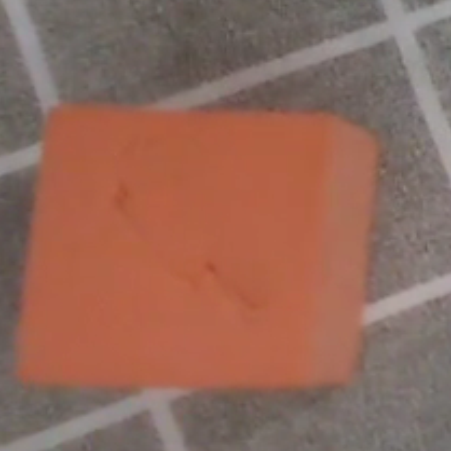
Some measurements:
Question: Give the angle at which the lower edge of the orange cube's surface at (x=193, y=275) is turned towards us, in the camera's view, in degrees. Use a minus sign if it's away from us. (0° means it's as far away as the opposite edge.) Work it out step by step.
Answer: Normal (right, down, forward): [-0.22, -0.04, -0.98]
Result: 1

